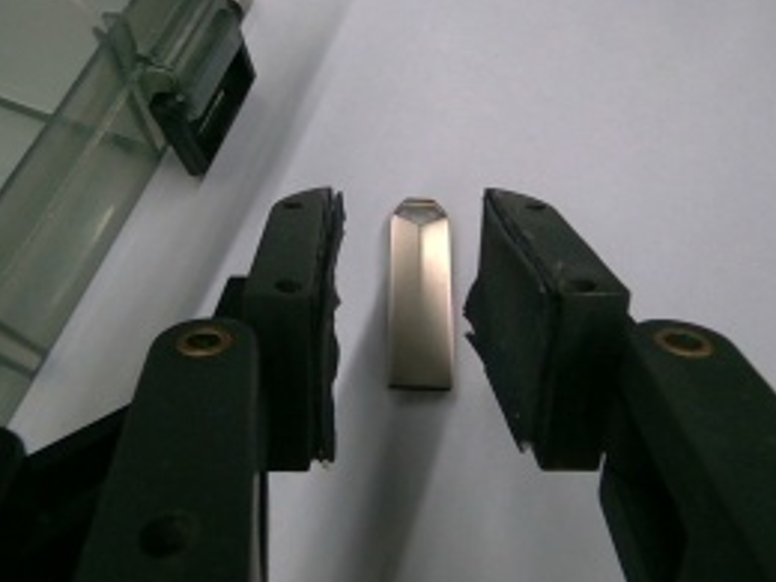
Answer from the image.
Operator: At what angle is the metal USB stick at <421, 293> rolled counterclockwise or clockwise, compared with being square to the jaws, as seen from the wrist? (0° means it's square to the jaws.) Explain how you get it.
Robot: Ends: upper <422, 198>; lower <419, 389>
Axis, lower to upper (right, down, forward): [0.03, -0.92, 0.38]
Fingers: [-0.03, -0.37, 0.93]
Result: 4° CW
